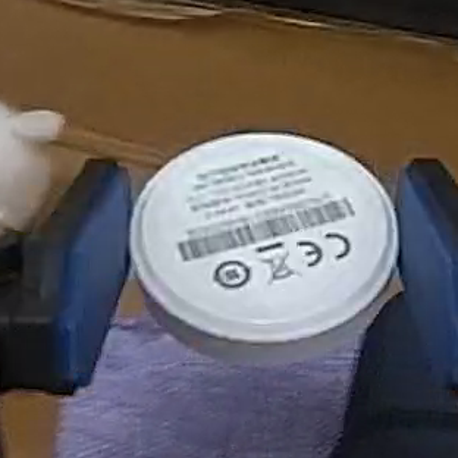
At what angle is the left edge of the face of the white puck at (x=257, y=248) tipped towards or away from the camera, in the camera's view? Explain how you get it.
Normal (right, down, forward): x=0.00, y=-0.65, z=-0.76
Result: 1 deg towards.
